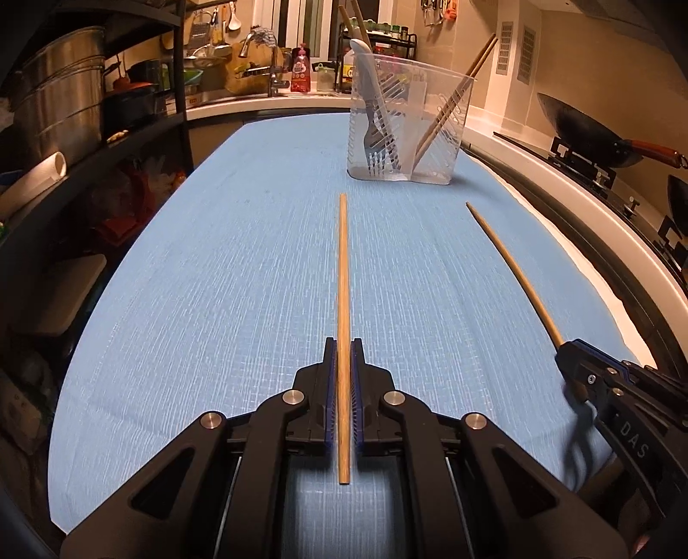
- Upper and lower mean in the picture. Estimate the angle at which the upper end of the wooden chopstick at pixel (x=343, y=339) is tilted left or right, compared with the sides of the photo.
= 0 degrees
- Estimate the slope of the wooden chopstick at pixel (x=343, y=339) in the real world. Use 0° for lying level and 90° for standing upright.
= 0 degrees
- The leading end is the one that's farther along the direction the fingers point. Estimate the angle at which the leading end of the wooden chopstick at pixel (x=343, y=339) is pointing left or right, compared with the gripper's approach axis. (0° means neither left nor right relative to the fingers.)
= 0 degrees
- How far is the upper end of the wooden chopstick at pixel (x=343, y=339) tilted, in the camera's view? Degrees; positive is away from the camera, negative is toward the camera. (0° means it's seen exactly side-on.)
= 48
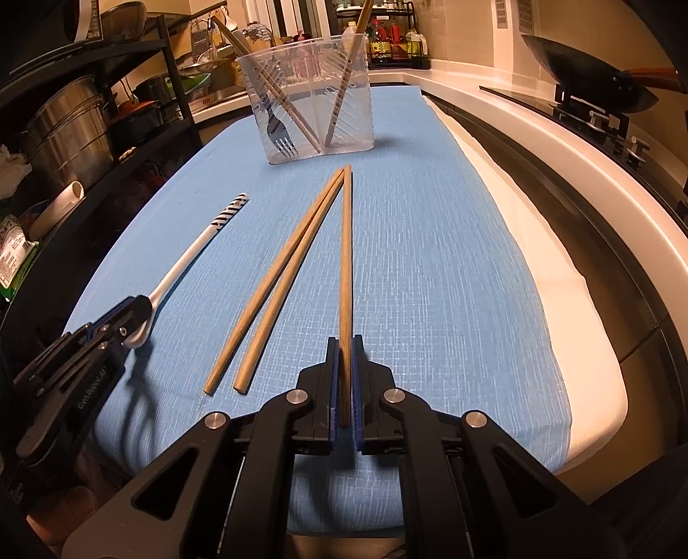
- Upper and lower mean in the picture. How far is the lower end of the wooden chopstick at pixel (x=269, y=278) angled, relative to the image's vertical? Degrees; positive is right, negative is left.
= -31
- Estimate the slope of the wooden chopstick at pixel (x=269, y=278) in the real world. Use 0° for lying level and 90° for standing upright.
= 0 degrees
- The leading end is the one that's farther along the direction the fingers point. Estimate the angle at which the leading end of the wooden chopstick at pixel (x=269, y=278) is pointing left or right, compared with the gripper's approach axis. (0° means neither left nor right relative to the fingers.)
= Right by 21 degrees
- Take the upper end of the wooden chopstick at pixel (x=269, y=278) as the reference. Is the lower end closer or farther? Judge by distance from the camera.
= Closer
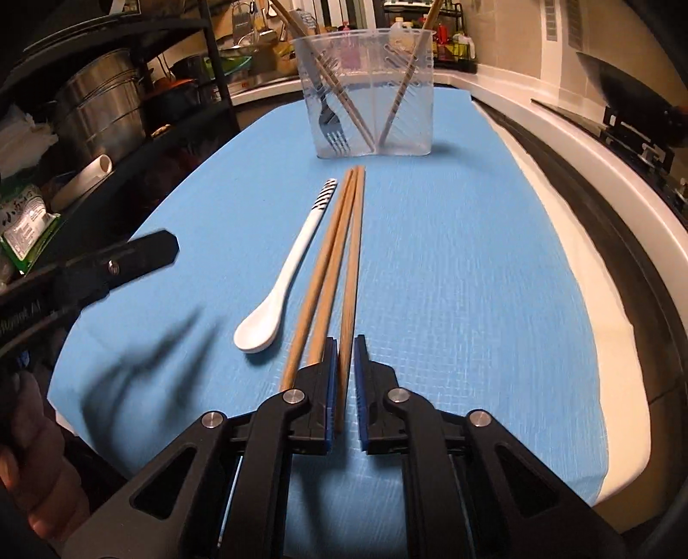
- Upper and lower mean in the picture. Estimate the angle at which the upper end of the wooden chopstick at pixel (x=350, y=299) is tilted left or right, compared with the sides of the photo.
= Right by 5 degrees
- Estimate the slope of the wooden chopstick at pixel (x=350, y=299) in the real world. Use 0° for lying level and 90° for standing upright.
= 1 degree
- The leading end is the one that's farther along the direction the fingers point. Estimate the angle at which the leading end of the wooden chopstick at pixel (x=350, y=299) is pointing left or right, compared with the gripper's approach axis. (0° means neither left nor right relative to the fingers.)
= Right by 6 degrees
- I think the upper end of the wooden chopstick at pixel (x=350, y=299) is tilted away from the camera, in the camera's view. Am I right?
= Yes
